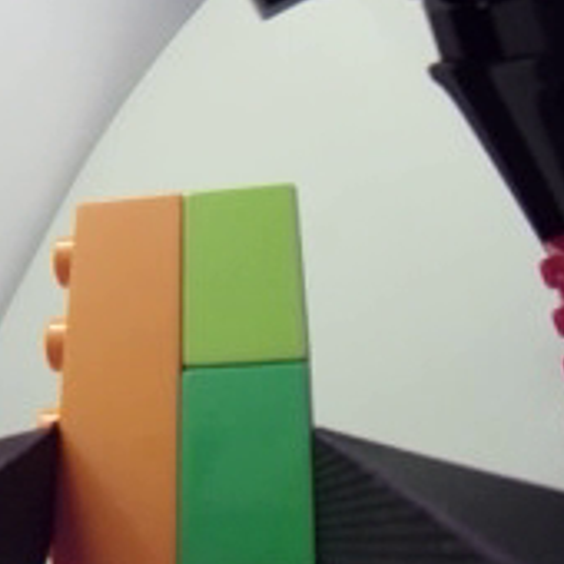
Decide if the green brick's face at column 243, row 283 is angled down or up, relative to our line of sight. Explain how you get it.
Normal (right, down, forward): (-0.02, -0.35, -0.94)
Result: up
